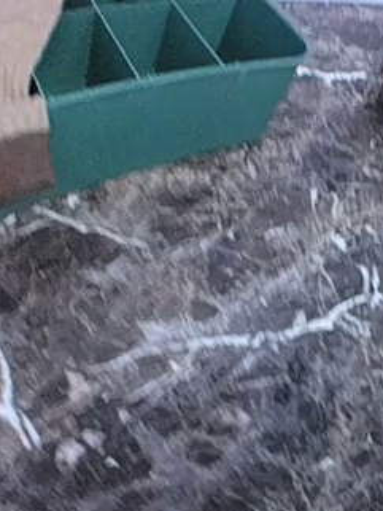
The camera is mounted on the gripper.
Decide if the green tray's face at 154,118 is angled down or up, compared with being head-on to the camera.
Down.

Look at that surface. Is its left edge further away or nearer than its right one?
Nearer.

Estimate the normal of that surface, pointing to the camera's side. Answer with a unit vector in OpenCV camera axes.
(0.46, 0.76, -0.45)

